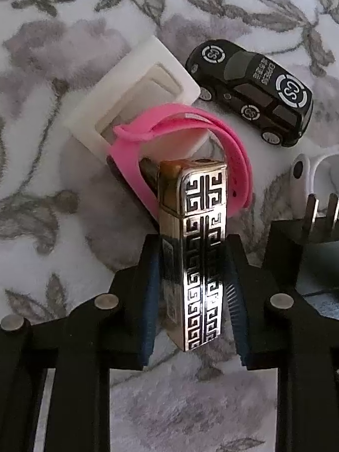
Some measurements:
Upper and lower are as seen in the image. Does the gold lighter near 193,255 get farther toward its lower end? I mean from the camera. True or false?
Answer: true
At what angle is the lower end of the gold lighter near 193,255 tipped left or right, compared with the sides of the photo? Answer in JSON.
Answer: {"direction": "right", "degrees": 1}
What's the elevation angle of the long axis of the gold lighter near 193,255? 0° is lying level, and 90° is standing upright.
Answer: 23 degrees
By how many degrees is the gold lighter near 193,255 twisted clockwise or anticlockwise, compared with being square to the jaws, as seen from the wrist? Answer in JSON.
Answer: {"direction": "anticlockwise", "degrees": 1}
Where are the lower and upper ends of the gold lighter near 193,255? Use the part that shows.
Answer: 194,350 and 192,159
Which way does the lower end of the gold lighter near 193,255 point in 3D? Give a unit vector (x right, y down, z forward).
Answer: (0.03, 0.92, 0.39)
